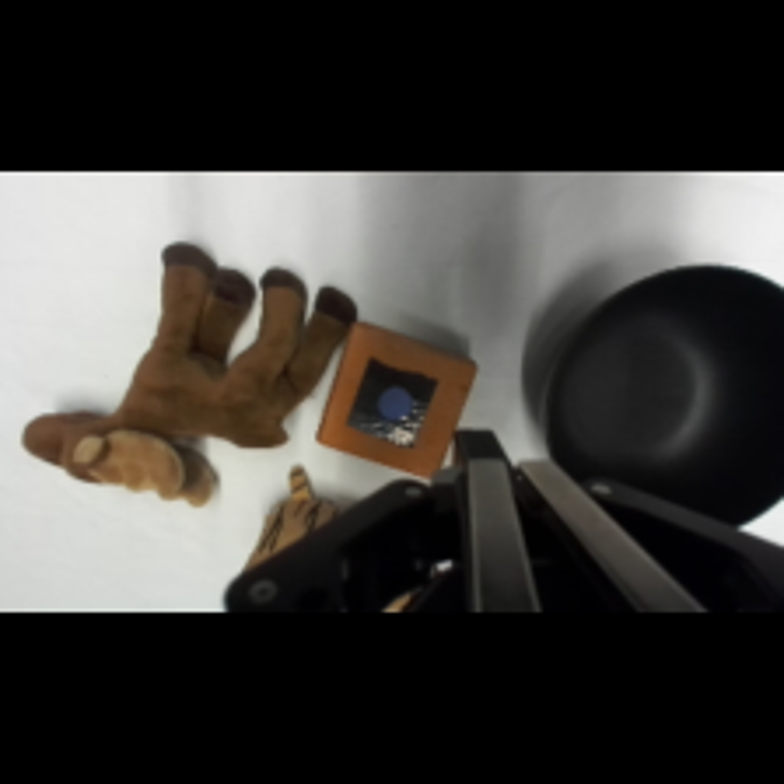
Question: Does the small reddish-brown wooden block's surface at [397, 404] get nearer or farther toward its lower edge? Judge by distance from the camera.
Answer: Farther.

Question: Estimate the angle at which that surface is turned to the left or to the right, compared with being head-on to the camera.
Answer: 1° to the right.

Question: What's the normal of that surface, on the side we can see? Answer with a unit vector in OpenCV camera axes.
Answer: x=0.01, y=0.19, z=-0.98

